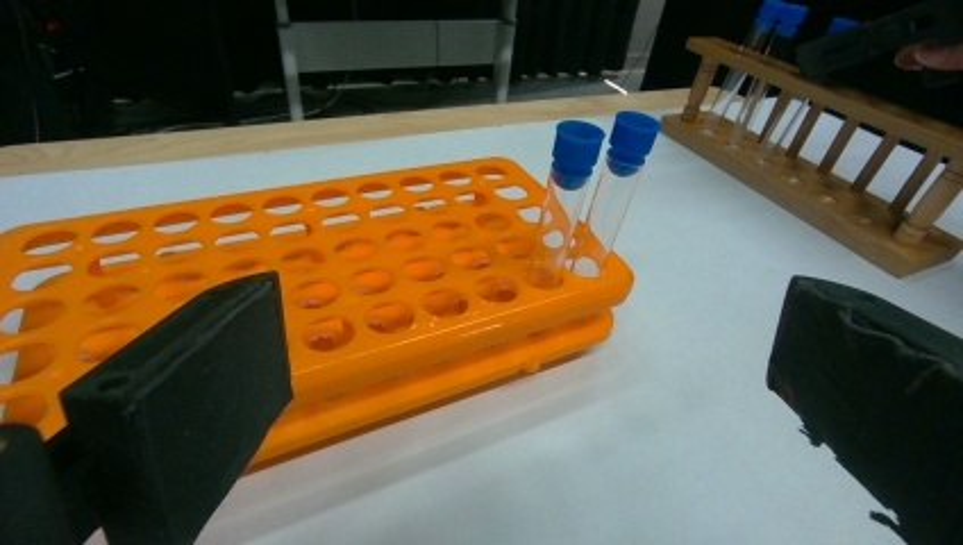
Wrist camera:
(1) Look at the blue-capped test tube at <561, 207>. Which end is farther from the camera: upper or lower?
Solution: The lower end.
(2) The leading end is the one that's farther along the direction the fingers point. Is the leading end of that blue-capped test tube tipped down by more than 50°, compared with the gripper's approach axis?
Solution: Yes.
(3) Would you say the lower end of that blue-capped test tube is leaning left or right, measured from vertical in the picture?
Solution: Left.
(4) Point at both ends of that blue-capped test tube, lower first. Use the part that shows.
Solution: <539, 287> and <584, 122>
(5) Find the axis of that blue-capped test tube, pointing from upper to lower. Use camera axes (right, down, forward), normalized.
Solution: (-0.10, 0.69, 0.72)
